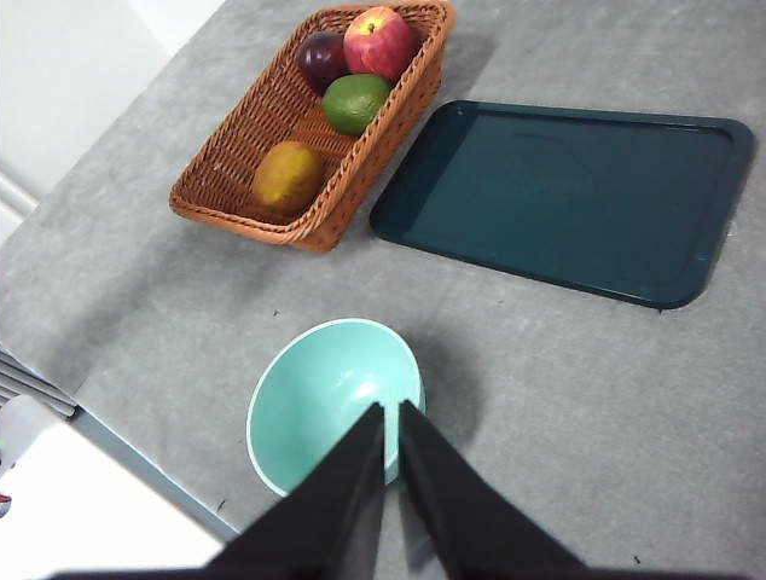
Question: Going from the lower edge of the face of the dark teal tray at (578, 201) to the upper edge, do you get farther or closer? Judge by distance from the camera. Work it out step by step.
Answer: Normal (right, down, forward): (-0.38, -0.52, -0.77)
Result: farther

